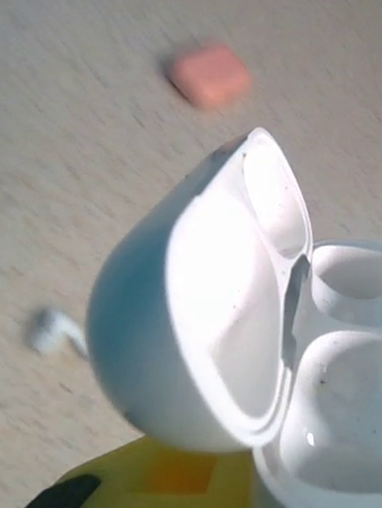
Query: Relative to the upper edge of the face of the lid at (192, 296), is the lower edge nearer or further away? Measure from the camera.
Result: Nearer.
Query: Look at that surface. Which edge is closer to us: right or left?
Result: Left.
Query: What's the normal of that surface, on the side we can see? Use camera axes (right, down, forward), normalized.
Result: (0.83, -0.32, -0.45)
